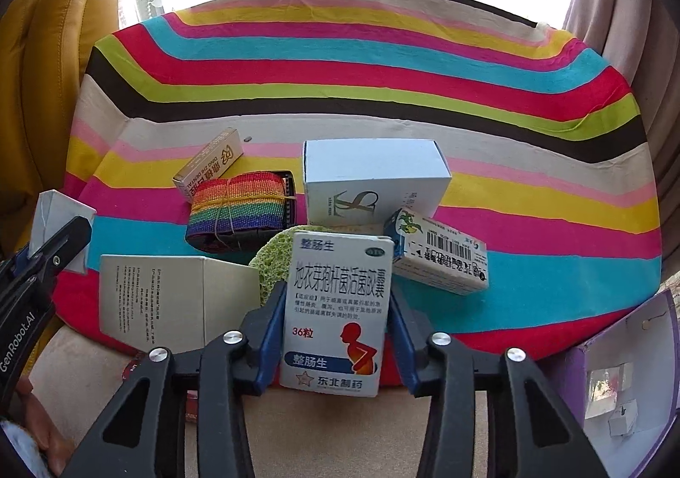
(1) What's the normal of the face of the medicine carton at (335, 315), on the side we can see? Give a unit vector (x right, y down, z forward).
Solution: x=-0.04, y=-0.20, z=-0.98
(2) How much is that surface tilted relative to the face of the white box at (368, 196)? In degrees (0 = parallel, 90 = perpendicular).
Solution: 65°
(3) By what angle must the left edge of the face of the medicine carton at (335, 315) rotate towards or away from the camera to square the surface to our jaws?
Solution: turn it towards the camera by 4°
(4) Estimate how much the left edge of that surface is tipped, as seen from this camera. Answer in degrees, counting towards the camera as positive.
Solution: -3
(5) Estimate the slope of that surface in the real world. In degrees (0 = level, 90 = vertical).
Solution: 20°
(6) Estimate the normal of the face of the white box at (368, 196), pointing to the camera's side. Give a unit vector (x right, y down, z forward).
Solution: x=0.09, y=0.80, z=-0.60
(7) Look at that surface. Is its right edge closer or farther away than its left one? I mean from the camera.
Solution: farther away
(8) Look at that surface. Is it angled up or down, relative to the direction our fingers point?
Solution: down
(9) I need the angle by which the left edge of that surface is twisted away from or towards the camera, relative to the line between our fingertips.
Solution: towards the camera by 5°
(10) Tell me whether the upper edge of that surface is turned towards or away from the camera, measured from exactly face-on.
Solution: towards the camera
